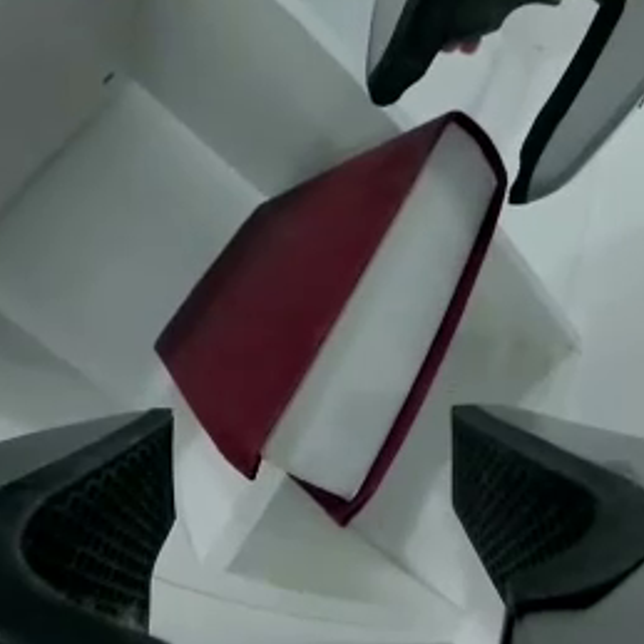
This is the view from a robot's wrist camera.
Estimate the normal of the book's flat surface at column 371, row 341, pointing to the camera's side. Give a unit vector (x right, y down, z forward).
(0.48, 0.08, -0.88)
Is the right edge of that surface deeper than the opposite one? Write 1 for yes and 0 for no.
1
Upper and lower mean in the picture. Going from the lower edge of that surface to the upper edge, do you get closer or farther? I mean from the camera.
Closer
